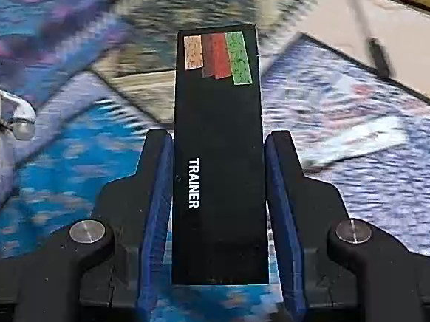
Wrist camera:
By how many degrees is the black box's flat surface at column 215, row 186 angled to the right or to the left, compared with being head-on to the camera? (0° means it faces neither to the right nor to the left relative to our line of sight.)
5 degrees left
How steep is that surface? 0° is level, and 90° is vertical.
18 degrees
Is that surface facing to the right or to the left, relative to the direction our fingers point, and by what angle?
7 degrees left
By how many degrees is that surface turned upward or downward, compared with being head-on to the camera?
9 degrees up
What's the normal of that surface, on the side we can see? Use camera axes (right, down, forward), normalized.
(-0.08, -0.21, -0.98)
